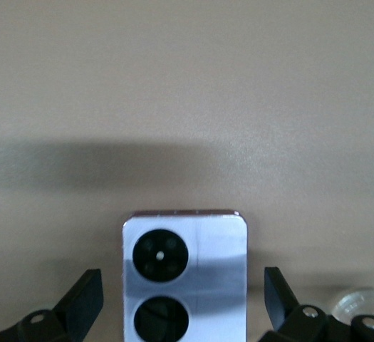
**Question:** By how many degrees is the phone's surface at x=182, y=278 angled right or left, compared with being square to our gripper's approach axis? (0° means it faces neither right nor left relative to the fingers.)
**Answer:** 5 degrees right

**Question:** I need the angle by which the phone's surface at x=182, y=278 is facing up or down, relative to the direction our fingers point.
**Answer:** 5 degrees up

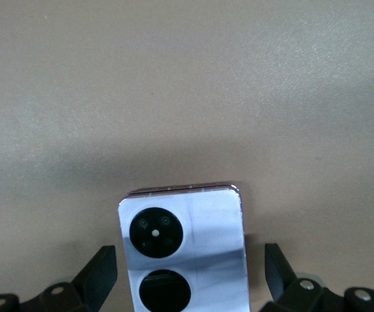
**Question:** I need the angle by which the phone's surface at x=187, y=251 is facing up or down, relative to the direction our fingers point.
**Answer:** 1 degree down

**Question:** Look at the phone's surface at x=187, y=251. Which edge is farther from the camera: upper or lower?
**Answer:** the lower edge

